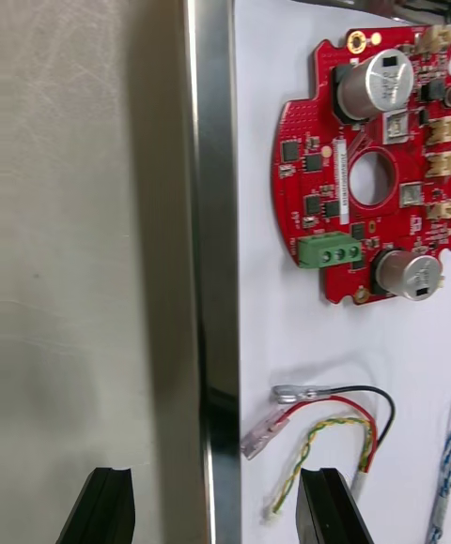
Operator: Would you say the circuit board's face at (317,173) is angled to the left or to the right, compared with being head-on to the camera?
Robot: to the right
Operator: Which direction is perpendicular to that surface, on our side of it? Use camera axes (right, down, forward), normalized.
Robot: x=0.25, y=0.19, z=-0.95
